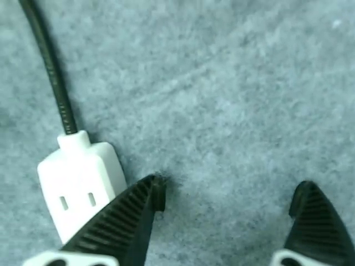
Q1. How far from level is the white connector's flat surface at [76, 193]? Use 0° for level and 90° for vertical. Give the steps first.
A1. Normal (right, down, forward): (-0.09, 0.32, -0.94)
Up: (-0.07, 0.37, -0.92)
Result: 4°

